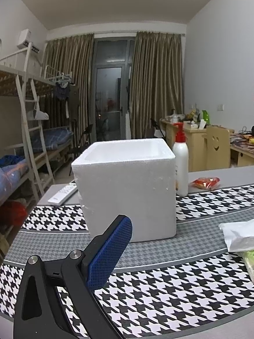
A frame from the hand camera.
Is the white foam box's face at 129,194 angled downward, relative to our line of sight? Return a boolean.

true

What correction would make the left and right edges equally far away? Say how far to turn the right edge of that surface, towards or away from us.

turn it 2° away from us

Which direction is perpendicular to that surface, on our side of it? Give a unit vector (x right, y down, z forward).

(-0.06, 0.33, -0.94)

